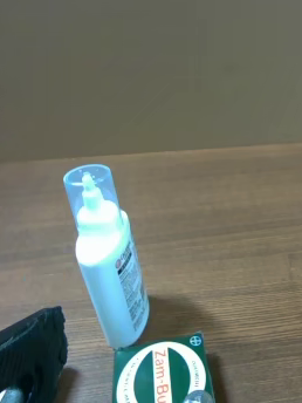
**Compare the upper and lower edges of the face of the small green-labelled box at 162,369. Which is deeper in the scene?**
The upper edge.

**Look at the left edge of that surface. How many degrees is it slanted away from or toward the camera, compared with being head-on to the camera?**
Away from the camera by 11 deg.

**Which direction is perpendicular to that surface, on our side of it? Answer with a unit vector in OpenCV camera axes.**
(-0.15, -0.82, -0.55)

